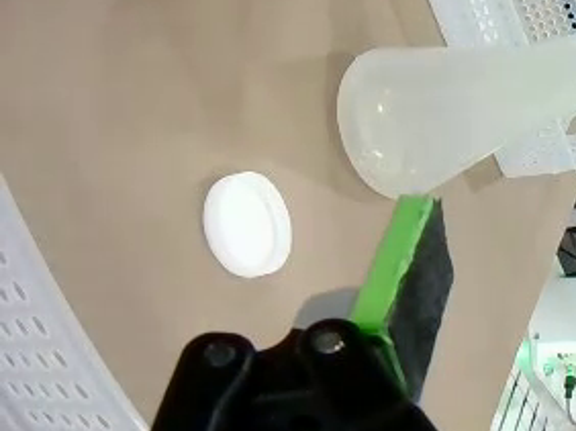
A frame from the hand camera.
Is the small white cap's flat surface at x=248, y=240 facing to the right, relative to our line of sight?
Yes.
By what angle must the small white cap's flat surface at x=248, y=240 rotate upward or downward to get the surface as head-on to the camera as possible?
Turn it 8° down.
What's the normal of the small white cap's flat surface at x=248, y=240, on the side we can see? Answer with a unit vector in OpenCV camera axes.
[0.69, -0.13, -0.71]
